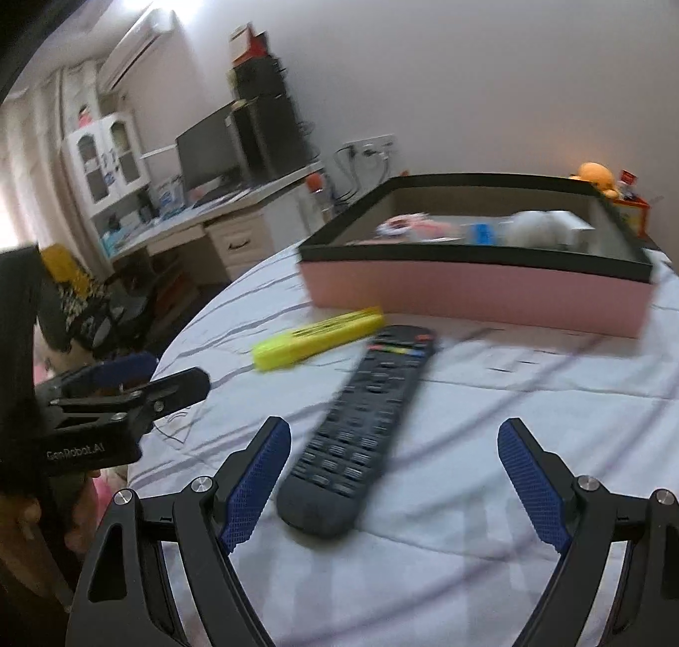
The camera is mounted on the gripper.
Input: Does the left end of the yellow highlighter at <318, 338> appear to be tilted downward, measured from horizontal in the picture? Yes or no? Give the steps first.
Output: Ends: left <253, 361>; right <383, 315>
Result: yes
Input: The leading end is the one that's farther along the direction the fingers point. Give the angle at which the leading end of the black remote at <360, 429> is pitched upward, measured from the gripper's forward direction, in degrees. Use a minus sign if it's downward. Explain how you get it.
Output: Ends: upper <415, 321>; lower <304, 534>
Axis, lower to upper (right, down, forward): [0.46, -0.57, 0.68]
Fingers: [0.16, -0.20, 0.97]
Result: 26
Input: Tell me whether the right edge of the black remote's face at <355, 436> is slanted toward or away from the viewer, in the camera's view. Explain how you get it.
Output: Normal (right, down, forward): [-0.25, -0.82, -0.52]
Result: toward
